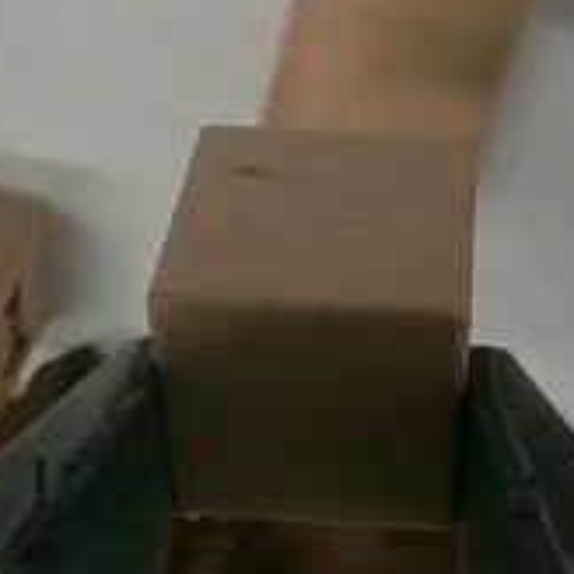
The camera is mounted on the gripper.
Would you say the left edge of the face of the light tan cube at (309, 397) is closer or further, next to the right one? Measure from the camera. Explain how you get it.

Normal (right, down, forward): (-0.16, 0.63, -0.76)
Result: Further.

